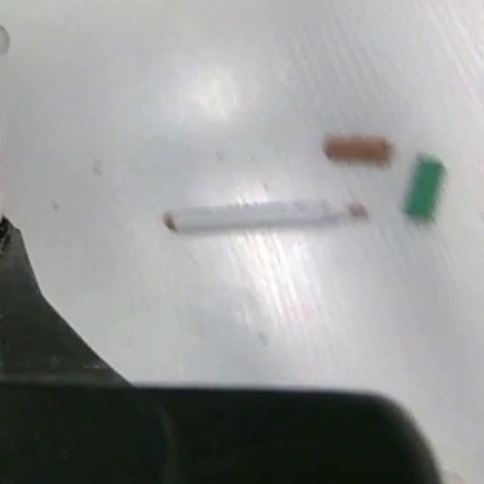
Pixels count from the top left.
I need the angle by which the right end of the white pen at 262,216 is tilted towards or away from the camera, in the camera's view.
18° towards

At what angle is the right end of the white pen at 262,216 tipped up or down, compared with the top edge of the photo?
4° up

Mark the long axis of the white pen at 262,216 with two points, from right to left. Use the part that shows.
366,209 and 164,222

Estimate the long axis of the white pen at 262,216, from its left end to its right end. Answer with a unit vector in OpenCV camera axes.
x=0.94, y=-0.06, z=-0.34

